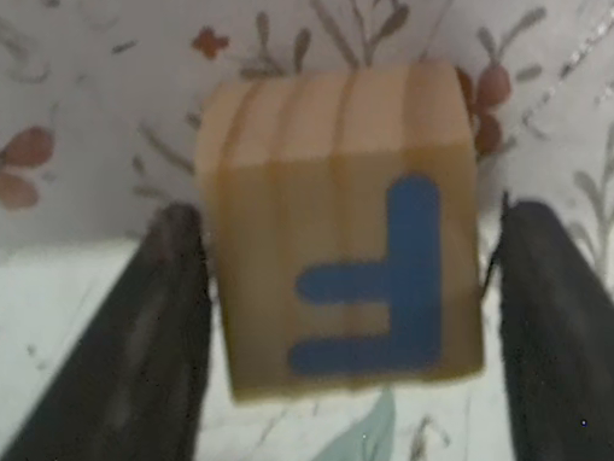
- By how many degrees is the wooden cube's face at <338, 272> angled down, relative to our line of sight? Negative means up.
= 38
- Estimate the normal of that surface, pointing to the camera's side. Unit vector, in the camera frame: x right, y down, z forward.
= [-0.02, 0.58, -0.81]
